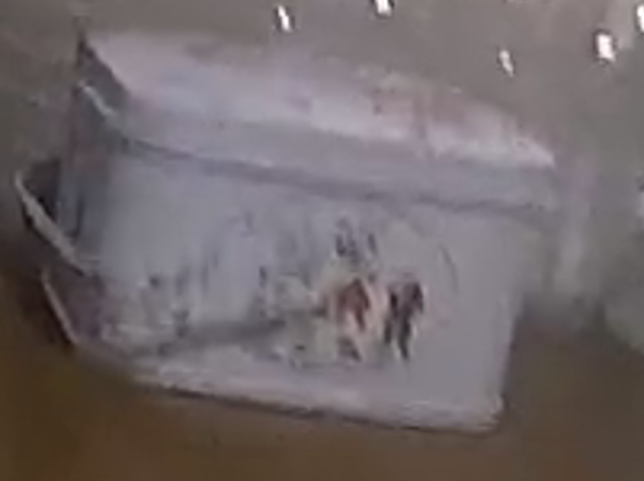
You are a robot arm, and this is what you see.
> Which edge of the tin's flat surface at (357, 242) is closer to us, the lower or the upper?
the upper edge
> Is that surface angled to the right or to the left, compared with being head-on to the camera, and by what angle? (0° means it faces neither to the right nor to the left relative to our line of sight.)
20 degrees to the right
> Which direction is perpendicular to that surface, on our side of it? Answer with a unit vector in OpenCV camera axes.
(0.32, 0.25, -0.91)
